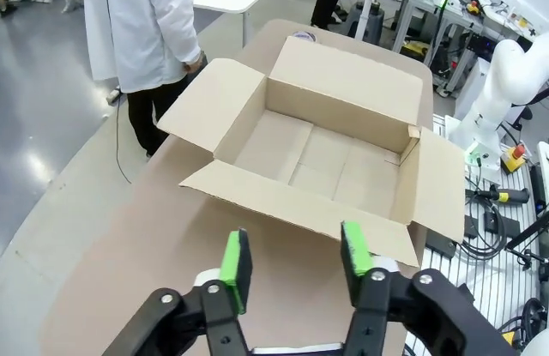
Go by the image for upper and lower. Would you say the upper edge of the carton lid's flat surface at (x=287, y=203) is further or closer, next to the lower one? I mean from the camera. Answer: further
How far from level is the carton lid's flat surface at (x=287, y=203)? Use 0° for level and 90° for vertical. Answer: 36°
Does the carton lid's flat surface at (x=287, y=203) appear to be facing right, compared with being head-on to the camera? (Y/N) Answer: Y
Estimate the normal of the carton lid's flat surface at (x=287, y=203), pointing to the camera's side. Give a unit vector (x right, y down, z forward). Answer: (0.29, -0.89, -0.34)
